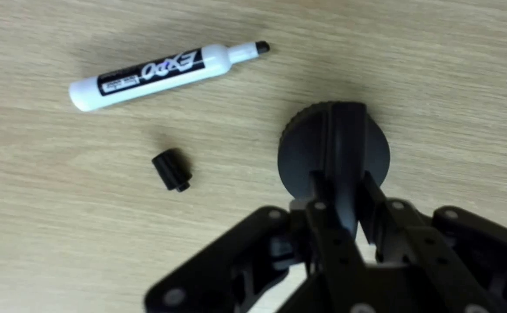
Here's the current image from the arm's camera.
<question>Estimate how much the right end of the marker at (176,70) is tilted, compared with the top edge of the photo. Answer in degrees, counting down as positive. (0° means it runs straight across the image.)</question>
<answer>-16</answer>
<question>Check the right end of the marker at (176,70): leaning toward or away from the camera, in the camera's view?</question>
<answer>toward</answer>
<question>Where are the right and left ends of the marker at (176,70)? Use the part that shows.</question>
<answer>(268,44) and (71,100)</answer>
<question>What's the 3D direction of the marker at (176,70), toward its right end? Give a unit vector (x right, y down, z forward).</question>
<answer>(0.96, -0.24, -0.16)</answer>
